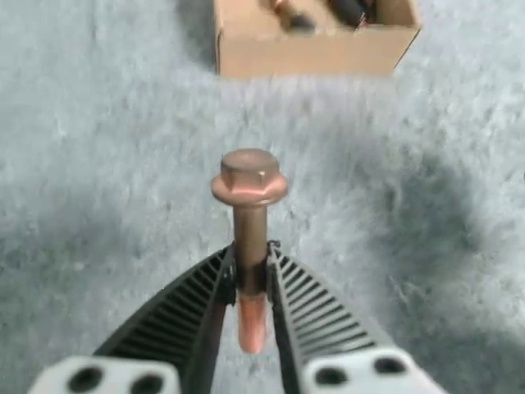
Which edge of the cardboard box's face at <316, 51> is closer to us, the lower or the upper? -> Upper.
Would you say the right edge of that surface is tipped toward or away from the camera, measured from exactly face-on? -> Away.
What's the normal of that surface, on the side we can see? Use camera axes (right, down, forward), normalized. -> [0.10, 0.95, -0.30]
